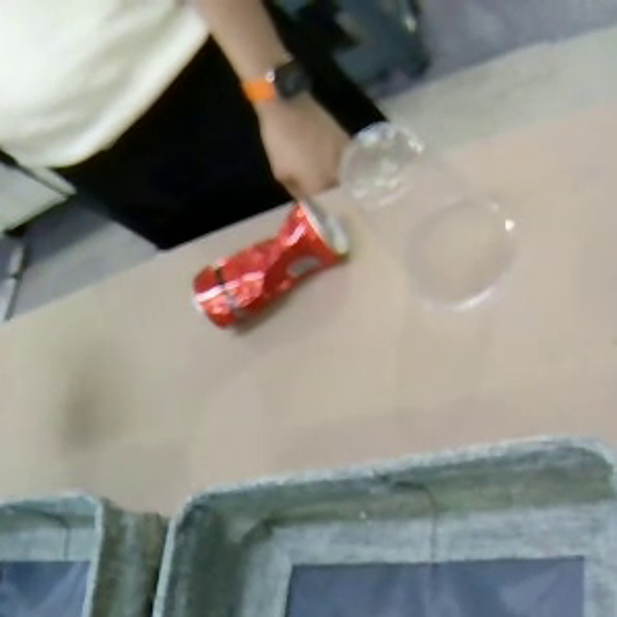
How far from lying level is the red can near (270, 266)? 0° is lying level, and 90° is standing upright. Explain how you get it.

Ends: right (339, 221); left (201, 312)
Axis, left to right (right, down, forward): (0.82, -0.50, -0.28)
Up: (-0.57, -0.47, -0.67)
Result: 2 deg.

